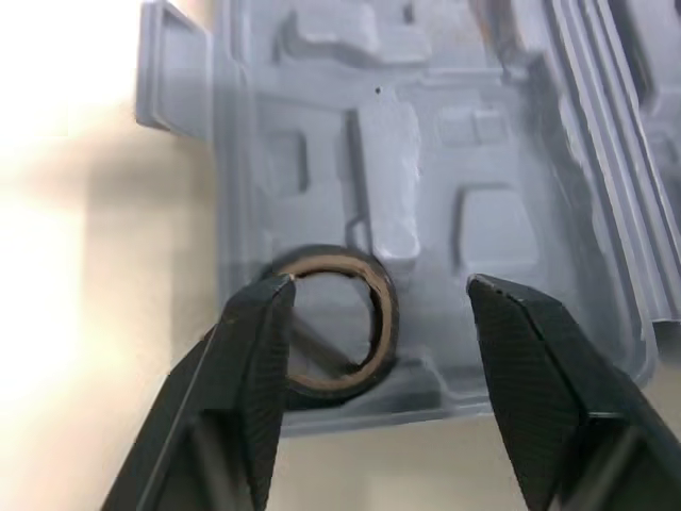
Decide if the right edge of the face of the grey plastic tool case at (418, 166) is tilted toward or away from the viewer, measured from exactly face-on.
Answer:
Away from the viewer
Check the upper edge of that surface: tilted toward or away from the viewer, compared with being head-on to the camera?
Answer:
Away from the viewer
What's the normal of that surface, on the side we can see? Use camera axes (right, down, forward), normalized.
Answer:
[0.10, -0.25, -0.96]
